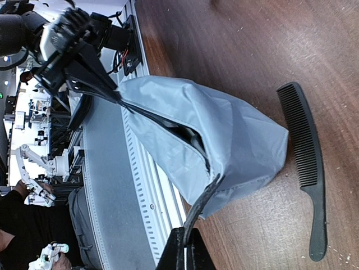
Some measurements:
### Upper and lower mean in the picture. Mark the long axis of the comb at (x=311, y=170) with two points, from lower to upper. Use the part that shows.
(x=320, y=260) and (x=286, y=83)

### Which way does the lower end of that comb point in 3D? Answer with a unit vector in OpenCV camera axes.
x=0.15, y=0.95, z=-0.26

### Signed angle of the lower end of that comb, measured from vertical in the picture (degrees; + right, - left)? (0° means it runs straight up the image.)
11

